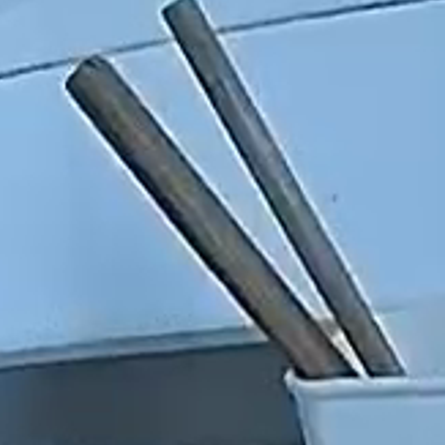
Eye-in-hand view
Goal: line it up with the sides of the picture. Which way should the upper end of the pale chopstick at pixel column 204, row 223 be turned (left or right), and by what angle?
Turn it right by 39°
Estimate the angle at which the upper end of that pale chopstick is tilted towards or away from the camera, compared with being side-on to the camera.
Towards by 8°
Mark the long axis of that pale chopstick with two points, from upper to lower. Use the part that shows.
column 76, row 64 and column 333, row 382
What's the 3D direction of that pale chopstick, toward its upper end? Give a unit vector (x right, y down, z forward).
(-0.62, -0.77, -0.15)
